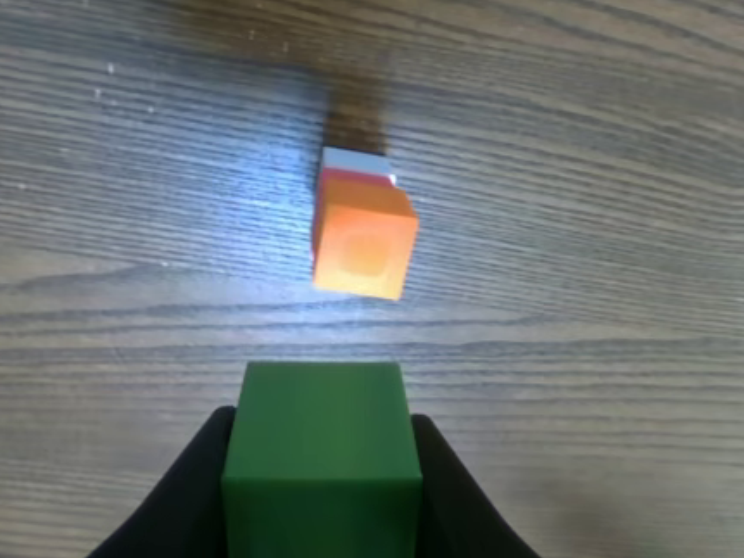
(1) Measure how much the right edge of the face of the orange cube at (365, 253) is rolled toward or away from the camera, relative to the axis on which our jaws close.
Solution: away from the camera by 2°
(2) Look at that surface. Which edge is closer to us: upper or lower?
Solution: the upper edge
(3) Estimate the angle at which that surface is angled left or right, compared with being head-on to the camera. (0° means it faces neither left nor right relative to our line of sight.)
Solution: right by 5°
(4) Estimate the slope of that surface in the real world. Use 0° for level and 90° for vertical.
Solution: 2°
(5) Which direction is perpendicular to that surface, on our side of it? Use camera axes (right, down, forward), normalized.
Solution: x=0.09, y=0.46, z=-0.88
